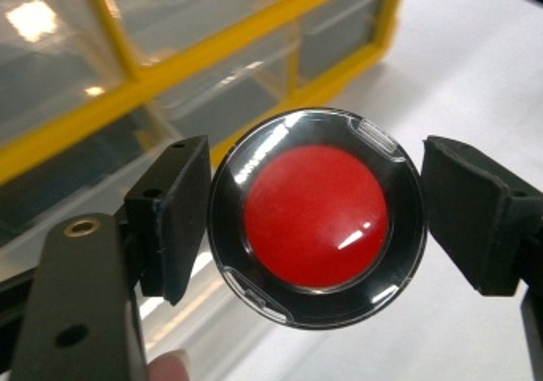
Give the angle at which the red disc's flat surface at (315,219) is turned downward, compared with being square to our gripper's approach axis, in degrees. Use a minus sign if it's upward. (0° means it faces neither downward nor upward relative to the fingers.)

-24

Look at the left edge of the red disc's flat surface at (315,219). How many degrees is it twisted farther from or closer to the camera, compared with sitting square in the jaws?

Closer by 1°.

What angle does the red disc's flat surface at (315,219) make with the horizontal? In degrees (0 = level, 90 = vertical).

24°.

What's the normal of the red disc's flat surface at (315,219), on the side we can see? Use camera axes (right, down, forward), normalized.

x=-0.05, y=-0.11, z=-0.99

